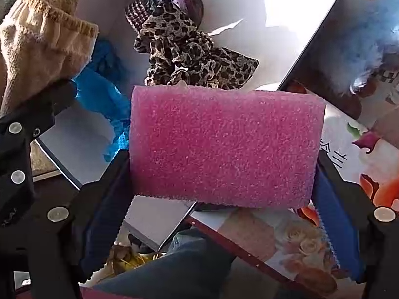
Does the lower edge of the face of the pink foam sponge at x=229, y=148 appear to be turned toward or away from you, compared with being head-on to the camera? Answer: away
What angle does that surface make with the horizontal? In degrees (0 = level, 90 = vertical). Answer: 9 degrees
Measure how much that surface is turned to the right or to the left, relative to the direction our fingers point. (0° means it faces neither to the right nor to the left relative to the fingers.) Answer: 4 degrees left
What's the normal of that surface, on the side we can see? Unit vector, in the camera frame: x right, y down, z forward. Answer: x=-0.14, y=0.24, z=-0.96
